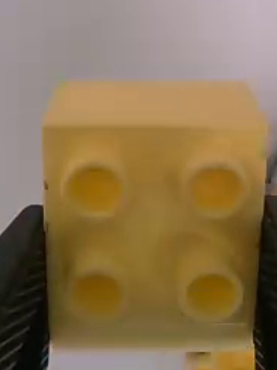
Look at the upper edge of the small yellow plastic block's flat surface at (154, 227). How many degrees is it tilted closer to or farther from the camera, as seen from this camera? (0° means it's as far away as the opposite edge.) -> closer to the camera by 22°
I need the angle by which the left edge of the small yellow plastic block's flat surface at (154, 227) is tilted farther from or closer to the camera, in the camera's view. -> farther from the camera by 1°
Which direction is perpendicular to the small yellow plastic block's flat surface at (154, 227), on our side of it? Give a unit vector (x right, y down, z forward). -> (-0.05, 0.30, -0.95)
